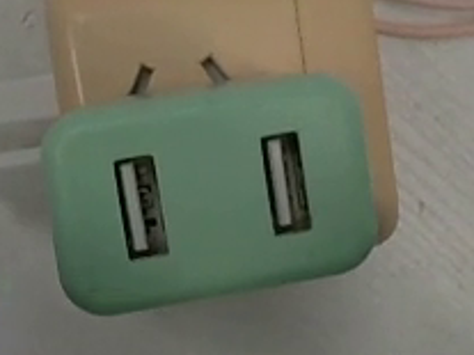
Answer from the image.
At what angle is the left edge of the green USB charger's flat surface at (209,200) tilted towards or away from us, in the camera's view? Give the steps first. Normal (right, down, forward): x=0.09, y=0.07, z=-0.99
Result: Towards by 4 deg.
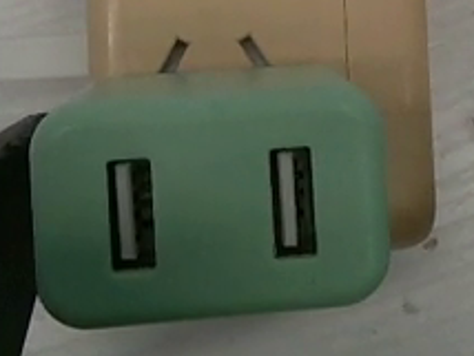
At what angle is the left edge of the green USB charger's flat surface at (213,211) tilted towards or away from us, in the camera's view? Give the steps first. Normal (right, down, forward): x=0.00, y=0.13, z=-0.99
Result: Away by 1 deg.
